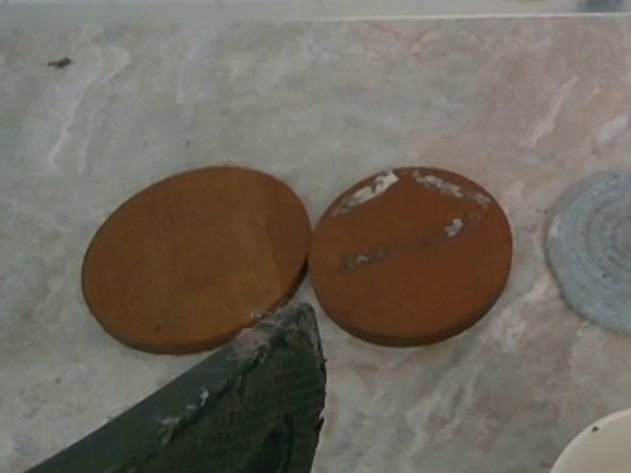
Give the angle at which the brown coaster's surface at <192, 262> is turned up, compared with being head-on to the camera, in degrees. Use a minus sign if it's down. 34
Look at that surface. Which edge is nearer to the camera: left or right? the right edge
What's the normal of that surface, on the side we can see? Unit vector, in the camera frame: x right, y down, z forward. x=-0.14, y=-0.56, z=-0.81
